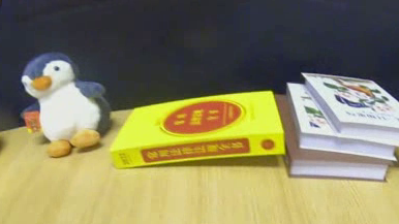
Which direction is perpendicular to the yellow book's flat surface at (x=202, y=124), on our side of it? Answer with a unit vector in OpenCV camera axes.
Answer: x=-0.22, y=-0.89, z=-0.41
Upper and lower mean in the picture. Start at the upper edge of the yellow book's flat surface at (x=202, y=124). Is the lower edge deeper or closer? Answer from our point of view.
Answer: closer
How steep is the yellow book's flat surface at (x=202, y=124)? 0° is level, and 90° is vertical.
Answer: 6°
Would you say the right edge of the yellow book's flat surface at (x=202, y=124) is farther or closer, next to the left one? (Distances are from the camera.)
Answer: closer
